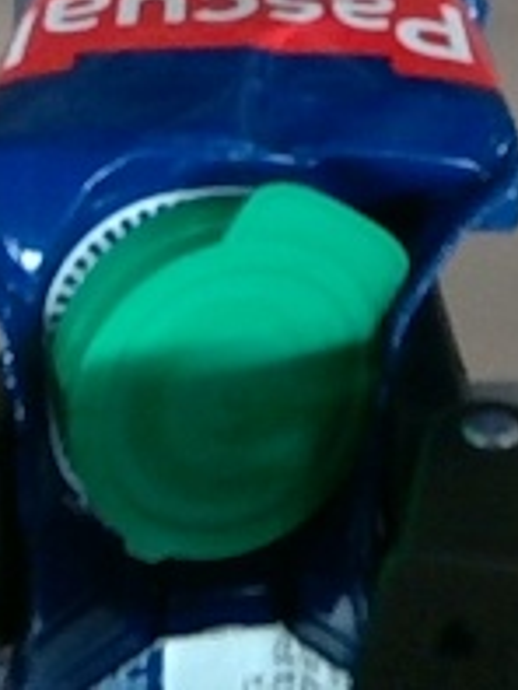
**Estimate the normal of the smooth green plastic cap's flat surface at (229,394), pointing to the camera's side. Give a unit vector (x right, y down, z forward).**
[0.12, 0.28, -0.95]

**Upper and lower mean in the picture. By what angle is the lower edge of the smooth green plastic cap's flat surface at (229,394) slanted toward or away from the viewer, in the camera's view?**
away by 18°

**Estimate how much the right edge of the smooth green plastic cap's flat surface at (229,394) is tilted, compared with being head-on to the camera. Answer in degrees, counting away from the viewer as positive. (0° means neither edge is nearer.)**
6

